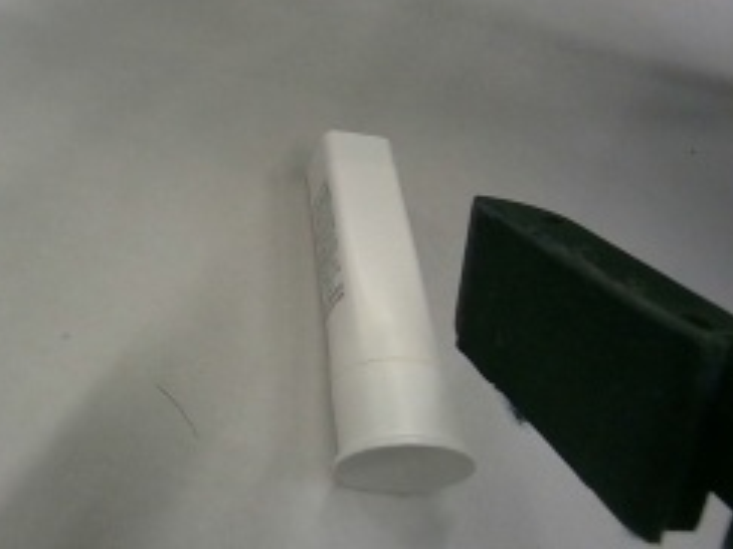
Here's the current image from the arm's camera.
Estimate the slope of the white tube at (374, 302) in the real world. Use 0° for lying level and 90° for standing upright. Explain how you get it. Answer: Ends: upper (345, 130); lower (404, 492)
Axis, lower to upper (right, down, forward): (-0.11, -0.80, 0.59)
Up: (0.37, -0.54, -0.75)
Result: 3°.
